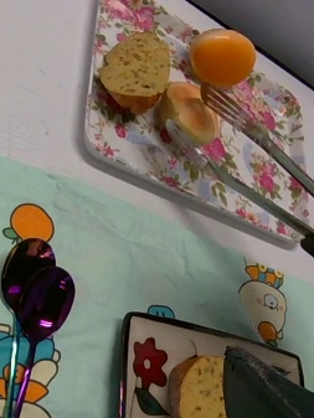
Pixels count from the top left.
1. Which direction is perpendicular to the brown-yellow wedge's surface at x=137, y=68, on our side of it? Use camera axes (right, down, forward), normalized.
[0.08, -0.68, -0.73]
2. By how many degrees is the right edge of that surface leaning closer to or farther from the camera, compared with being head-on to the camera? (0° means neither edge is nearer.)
5° farther
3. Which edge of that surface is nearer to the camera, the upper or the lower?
lower
